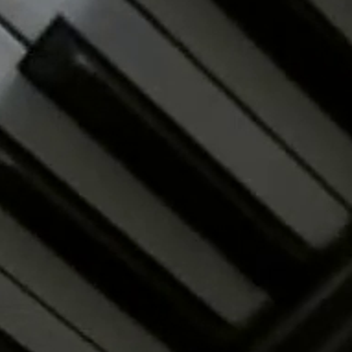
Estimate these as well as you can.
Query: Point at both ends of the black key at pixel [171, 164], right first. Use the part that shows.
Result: [305, 284] and [37, 42]
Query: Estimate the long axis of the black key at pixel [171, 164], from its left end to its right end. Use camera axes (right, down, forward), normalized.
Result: [0.70, 0.62, 0.37]
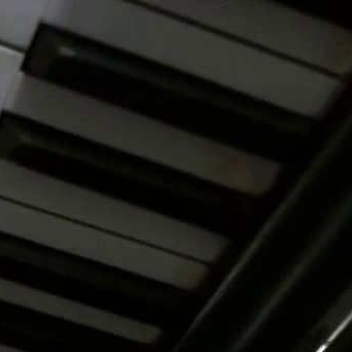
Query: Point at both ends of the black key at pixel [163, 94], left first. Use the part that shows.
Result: [31, 44] and [308, 148]
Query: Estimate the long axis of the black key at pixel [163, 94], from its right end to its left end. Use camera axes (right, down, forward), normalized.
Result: [-0.82, -0.35, -0.44]
